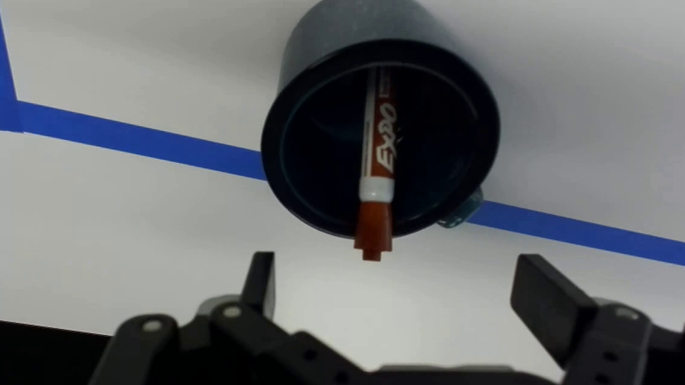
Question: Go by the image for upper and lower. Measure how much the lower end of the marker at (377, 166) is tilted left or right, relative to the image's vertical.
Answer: 4 deg left.

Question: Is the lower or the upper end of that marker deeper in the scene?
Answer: Upper.

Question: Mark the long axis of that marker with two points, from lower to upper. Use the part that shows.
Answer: (370, 260) and (385, 66)

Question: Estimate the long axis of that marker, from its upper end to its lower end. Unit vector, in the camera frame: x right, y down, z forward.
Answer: [-0.08, 0.98, -0.17]

